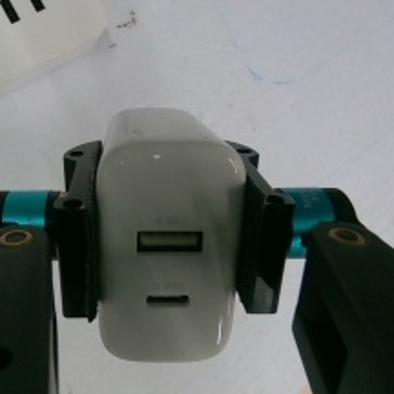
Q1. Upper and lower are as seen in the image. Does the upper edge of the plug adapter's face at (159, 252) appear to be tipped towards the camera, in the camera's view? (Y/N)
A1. Y

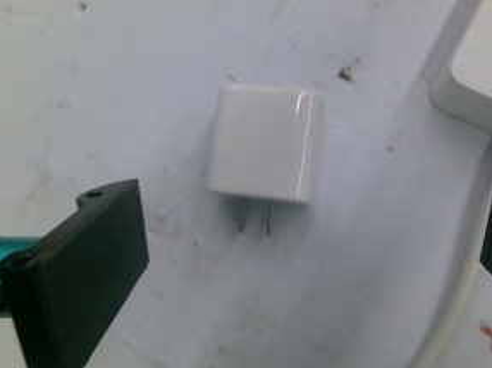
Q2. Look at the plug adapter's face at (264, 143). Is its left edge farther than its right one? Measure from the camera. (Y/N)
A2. Y

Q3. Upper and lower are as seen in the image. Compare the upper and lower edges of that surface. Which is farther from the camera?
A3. upper

